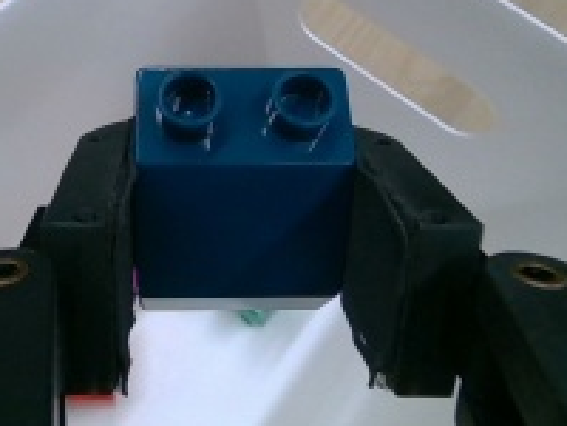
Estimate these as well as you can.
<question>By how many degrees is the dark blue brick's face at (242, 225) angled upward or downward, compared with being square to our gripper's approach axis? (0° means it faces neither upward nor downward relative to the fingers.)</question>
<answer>4° down</answer>
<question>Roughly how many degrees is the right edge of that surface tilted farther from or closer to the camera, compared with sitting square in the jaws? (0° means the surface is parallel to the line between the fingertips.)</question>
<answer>0°</answer>
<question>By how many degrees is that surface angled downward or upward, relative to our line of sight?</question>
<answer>29° down</answer>
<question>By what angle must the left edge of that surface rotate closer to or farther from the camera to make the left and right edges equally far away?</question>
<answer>Turn it 5° farther from the camera</answer>
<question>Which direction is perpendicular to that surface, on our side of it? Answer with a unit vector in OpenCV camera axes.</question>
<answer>(0.14, 0.46, -0.88)</answer>
